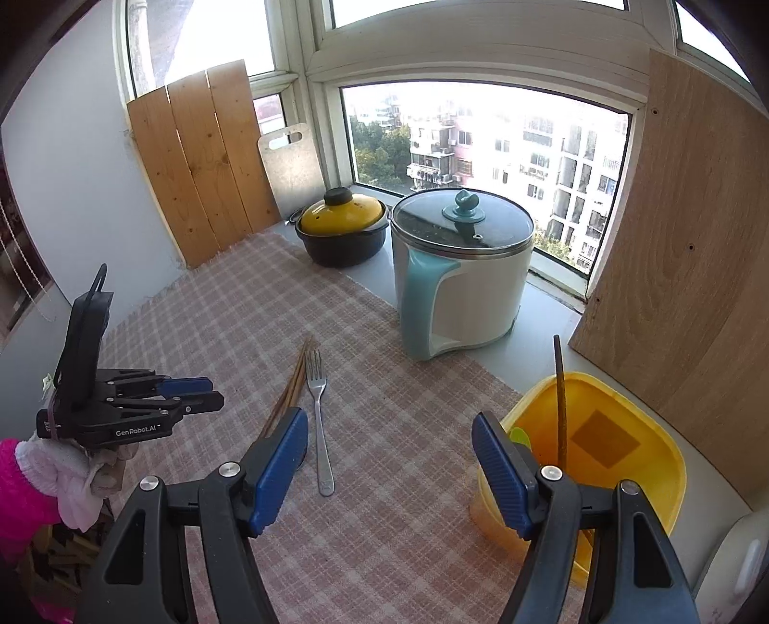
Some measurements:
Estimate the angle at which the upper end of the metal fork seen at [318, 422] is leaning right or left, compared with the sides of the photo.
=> left by 5 degrees
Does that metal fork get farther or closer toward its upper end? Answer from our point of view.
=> farther
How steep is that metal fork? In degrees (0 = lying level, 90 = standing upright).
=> 1 degree
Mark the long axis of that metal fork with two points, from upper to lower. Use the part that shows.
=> [313, 348] and [327, 496]
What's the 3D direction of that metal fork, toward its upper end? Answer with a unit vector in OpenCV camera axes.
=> (-0.19, -0.68, 0.71)
